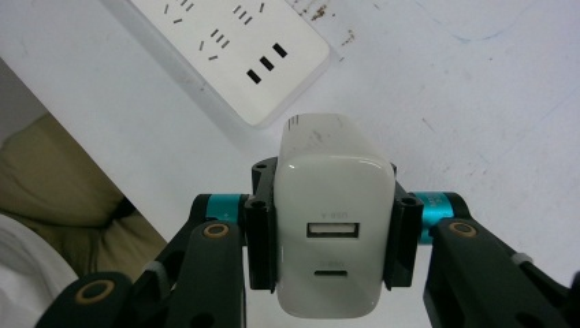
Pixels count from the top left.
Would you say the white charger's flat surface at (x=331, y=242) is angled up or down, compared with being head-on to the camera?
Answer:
down
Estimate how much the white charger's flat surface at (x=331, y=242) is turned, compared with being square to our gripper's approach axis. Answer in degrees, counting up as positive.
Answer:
-1
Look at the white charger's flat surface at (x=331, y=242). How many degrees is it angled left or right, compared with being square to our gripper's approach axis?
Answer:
1 deg left
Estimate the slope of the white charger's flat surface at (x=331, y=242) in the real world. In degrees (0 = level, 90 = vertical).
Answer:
18 deg
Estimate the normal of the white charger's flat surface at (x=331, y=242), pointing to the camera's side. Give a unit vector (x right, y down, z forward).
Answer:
x=-0.01, y=0.33, z=-0.94
